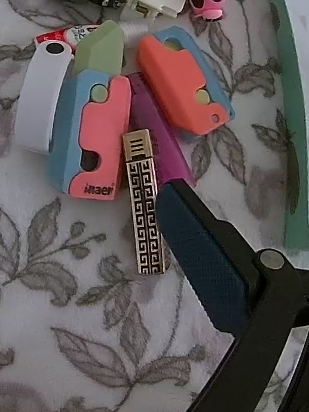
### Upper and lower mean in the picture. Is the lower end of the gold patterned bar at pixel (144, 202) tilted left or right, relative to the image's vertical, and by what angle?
6° right

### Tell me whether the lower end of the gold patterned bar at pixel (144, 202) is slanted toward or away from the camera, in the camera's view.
away from the camera

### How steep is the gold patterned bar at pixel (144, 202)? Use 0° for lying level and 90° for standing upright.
12°

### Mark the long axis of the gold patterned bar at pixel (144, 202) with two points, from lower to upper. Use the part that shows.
(149, 274) and (134, 130)

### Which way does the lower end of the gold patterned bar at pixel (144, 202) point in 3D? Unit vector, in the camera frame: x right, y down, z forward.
x=0.13, y=0.97, z=0.20

